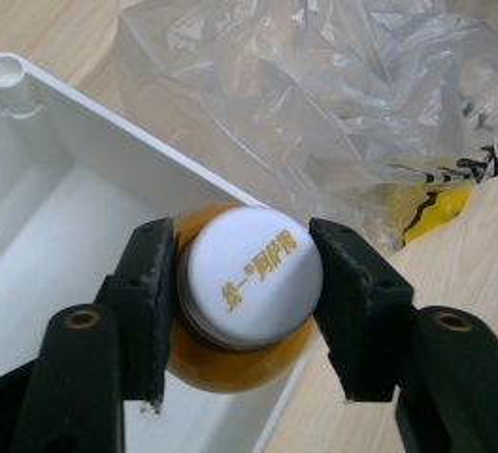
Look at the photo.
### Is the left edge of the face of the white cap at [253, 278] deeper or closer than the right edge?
Closer.

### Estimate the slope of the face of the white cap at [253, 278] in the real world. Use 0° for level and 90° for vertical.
6 deg.

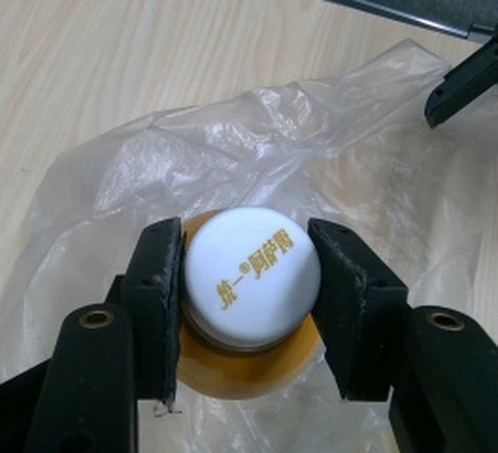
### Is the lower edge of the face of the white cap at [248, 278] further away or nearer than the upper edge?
Nearer.

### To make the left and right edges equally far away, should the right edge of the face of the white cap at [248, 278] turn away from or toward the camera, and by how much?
Turn it 11 deg toward the camera.

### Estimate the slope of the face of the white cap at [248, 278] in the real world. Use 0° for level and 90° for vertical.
4 deg.

